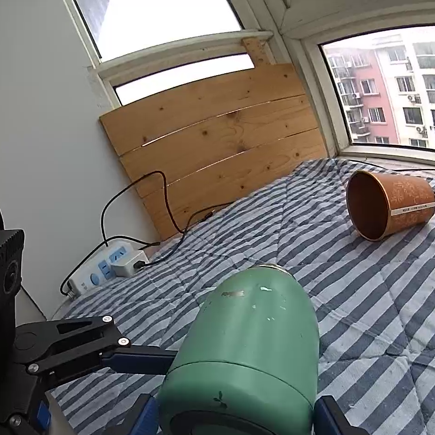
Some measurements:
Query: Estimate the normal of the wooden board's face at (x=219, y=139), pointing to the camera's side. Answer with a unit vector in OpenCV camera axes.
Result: x=0.40, y=0.07, z=-0.91
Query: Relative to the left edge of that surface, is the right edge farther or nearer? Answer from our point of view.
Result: farther
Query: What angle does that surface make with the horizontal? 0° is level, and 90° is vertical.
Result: 86 deg
